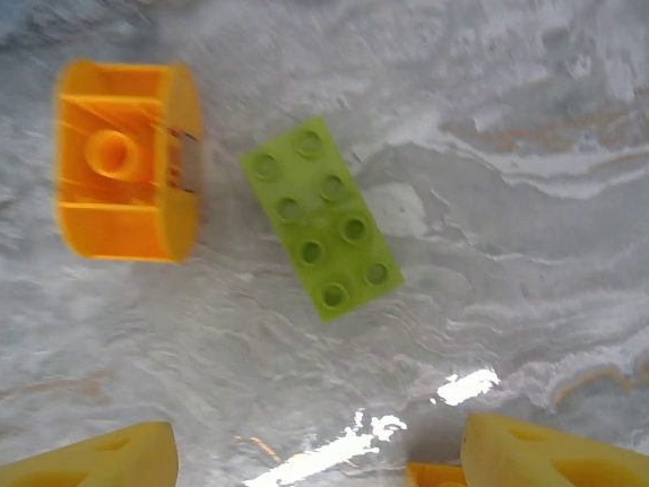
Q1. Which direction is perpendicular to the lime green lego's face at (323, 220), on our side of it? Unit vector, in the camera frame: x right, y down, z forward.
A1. (-0.06, 0.00, -1.00)

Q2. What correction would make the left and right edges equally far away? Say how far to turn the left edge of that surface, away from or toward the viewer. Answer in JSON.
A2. {"turn": "toward", "degrees": 3}

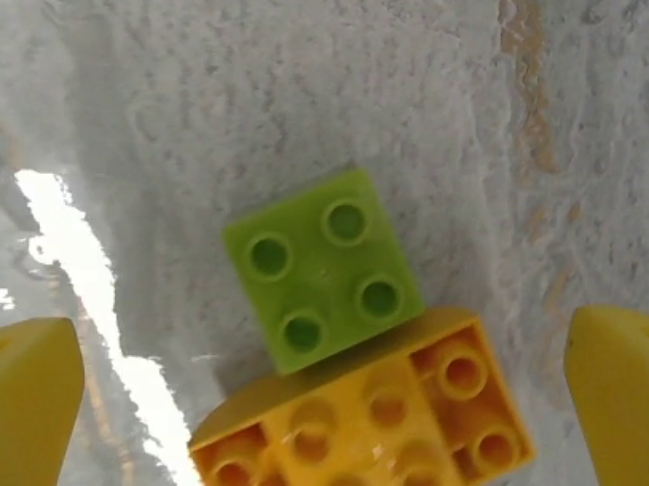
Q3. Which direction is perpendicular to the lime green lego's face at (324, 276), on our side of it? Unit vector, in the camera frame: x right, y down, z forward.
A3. (0.07, 0.19, -0.98)

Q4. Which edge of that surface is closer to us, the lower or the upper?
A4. upper

